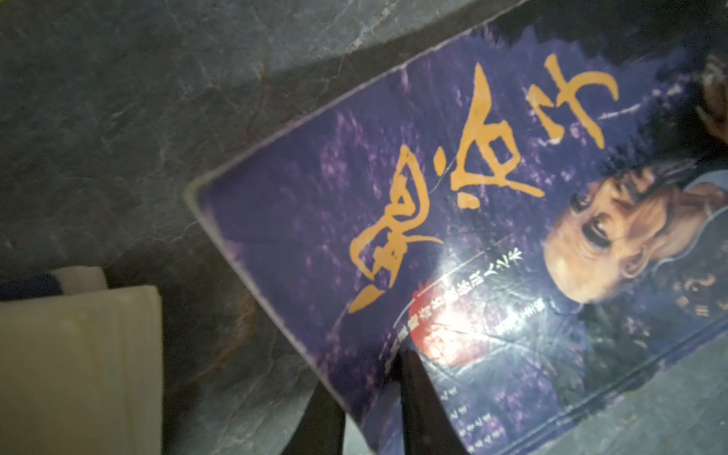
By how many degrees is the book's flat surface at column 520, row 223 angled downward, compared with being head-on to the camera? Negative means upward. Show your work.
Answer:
Normal (right, down, forward): (0.07, 0.06, -1.00)
Result: 4
